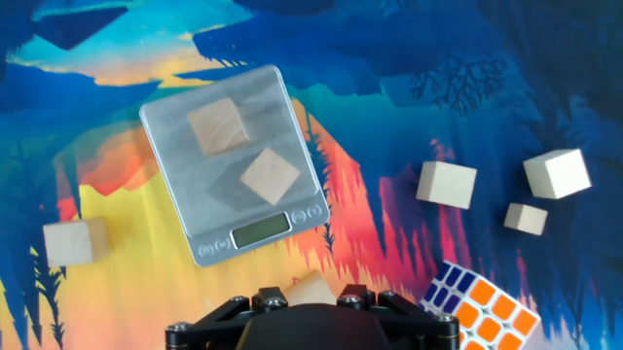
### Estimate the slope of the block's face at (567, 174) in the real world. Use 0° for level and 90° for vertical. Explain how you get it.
Normal (right, down, forward): (0.07, -0.02, -1.00)
Up: (0.09, 0.00, -1.00)
Result: 2°

